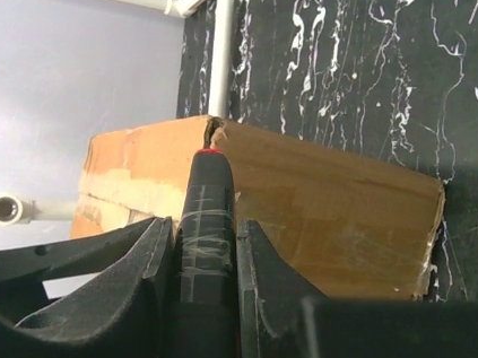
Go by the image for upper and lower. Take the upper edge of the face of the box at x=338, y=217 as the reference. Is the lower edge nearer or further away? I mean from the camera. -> further away
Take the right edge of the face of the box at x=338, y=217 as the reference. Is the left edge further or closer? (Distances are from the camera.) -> closer
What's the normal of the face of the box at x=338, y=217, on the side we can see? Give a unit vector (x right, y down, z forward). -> [0.51, 0.09, -0.86]
